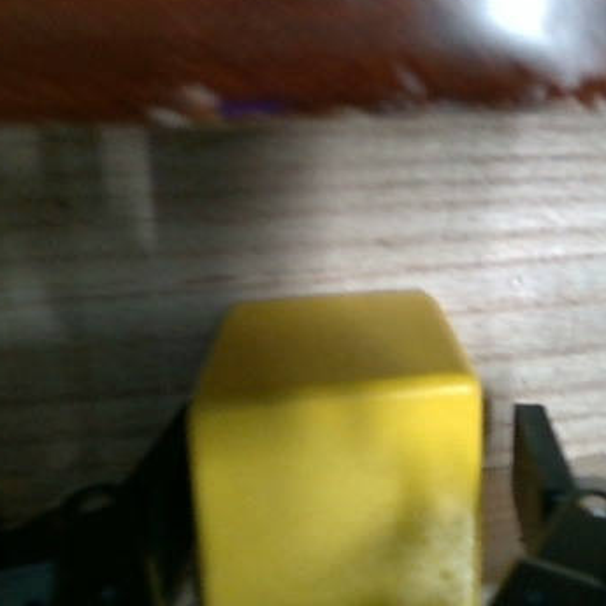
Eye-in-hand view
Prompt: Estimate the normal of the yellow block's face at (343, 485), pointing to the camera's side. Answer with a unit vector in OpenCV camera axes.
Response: (0.04, 0.30, -0.95)

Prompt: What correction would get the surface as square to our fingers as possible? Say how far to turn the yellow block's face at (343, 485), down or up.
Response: turn it 2° up

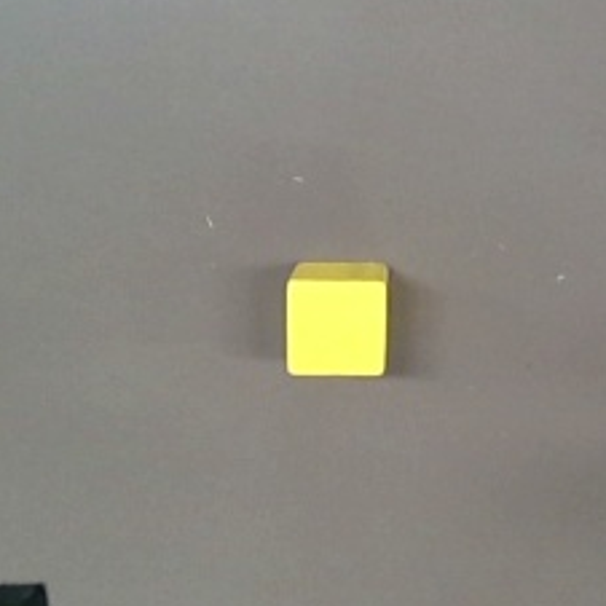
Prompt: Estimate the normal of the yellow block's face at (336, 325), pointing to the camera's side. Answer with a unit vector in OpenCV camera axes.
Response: (-0.13, 0.21, -0.97)

